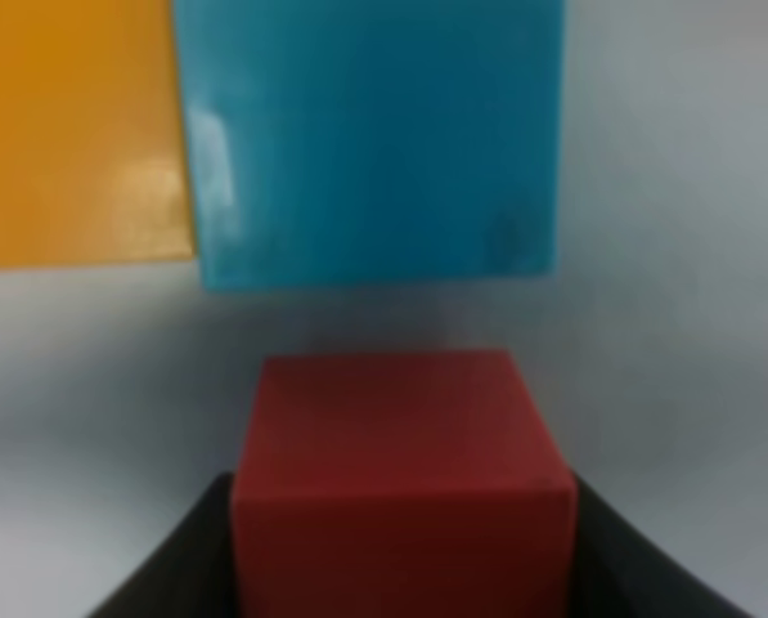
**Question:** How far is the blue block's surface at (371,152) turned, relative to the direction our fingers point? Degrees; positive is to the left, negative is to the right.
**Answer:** -1

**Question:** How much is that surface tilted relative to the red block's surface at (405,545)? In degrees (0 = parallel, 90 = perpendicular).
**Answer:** 6 deg

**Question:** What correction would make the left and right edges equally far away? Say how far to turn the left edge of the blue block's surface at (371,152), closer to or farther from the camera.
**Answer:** Turn it farther from the camera by 4 deg

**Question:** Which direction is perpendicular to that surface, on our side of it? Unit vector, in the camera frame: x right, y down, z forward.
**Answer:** (0.08, 0.23, -0.97)

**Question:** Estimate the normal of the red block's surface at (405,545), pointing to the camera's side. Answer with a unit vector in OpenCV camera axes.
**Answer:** (0.07, 0.33, -0.94)

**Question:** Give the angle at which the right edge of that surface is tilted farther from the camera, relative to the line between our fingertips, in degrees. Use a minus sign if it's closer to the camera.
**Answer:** 0

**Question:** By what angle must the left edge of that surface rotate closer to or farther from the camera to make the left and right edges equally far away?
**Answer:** Turn it farther from the camera by 6 deg

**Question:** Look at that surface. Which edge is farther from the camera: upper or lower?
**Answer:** The lower edge

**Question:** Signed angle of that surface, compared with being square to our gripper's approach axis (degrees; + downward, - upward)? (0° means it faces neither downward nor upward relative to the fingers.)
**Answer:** -3

